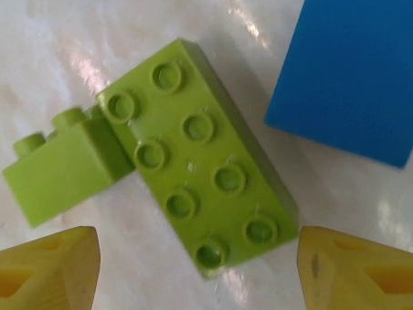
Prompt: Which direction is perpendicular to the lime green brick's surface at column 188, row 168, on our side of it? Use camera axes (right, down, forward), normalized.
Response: x=-0.14, y=0.20, z=-0.97

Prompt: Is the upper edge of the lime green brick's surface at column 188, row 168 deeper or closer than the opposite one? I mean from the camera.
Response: closer

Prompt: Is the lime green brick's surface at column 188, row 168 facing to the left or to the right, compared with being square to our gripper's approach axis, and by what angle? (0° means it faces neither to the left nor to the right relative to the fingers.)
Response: to the left by 10°

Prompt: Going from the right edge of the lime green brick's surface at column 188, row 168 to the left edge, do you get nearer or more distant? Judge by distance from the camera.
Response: more distant

